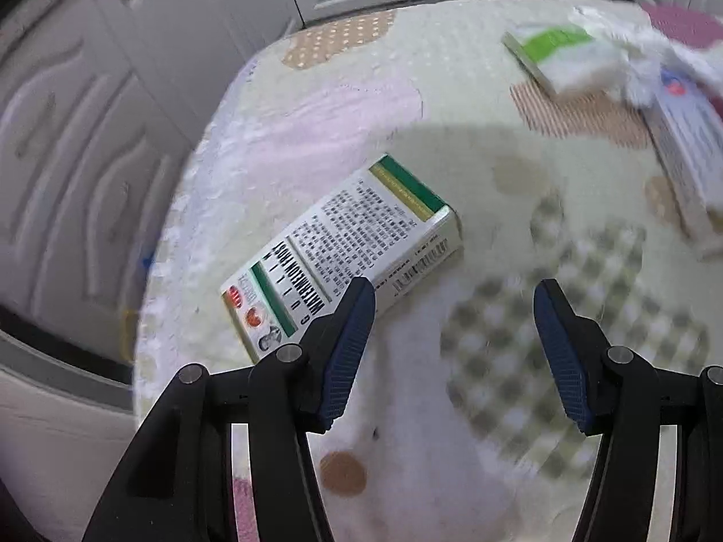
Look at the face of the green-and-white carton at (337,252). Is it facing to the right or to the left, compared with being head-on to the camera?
left
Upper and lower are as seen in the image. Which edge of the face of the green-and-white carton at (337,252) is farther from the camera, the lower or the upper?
upper
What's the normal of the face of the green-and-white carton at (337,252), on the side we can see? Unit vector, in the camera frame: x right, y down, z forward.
x=-0.34, y=-0.36, z=-0.87
